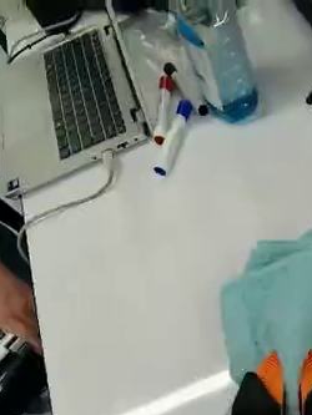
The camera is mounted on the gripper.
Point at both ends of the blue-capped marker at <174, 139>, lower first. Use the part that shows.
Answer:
<161, 175> and <188, 100>
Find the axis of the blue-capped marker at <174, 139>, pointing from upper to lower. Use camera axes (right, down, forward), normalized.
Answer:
(-0.33, 0.85, -0.40)
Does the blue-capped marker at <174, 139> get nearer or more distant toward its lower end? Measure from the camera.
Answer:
nearer
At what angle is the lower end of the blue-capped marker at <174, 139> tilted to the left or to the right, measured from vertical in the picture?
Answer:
20° to the left
